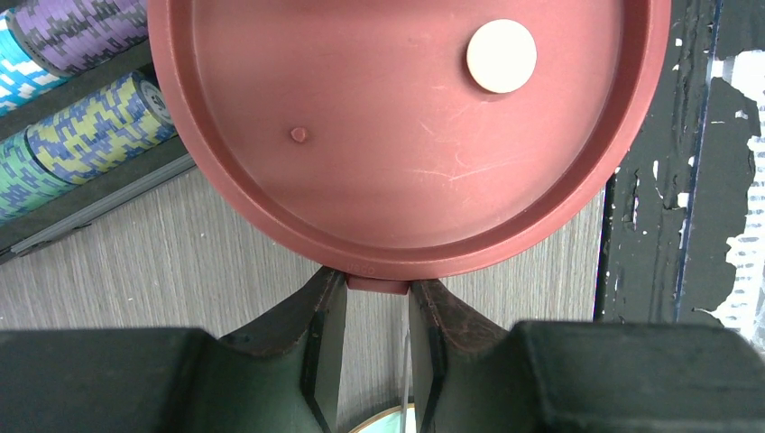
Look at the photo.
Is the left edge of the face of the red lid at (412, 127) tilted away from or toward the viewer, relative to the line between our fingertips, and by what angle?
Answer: 0°
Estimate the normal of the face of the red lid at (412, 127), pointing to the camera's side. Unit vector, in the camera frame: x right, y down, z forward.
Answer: x=0.01, y=0.18, z=-0.98
